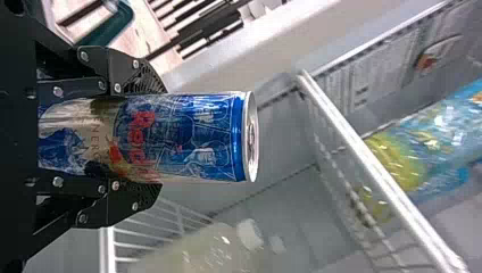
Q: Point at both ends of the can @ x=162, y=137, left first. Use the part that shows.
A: x=37, y=140 and x=258, y=134
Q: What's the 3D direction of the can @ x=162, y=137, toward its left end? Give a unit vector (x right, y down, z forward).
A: [-0.98, 0.03, 0.17]
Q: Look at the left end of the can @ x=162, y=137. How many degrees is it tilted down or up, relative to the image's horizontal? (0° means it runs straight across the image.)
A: 2° down
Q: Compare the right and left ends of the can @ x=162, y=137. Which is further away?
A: left
